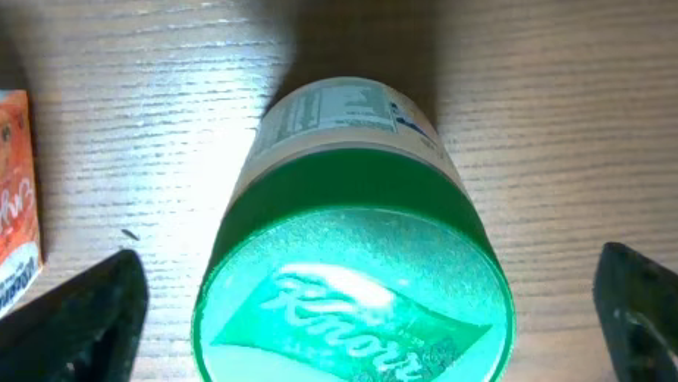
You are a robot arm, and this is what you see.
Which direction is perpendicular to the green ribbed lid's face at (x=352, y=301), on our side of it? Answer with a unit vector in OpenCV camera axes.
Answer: [-0.02, 0.44, -0.90]
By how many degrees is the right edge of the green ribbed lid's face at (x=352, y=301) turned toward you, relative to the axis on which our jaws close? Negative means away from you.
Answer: -2
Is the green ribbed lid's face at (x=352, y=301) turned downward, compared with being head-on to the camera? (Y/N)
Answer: Y
